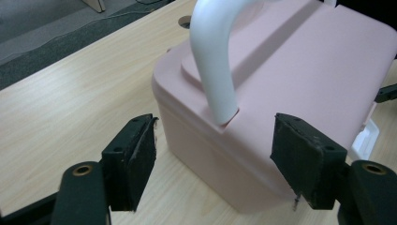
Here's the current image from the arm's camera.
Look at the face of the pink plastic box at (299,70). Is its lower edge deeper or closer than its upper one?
closer
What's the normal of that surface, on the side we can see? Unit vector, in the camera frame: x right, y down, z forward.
(0.05, -0.51, -0.86)
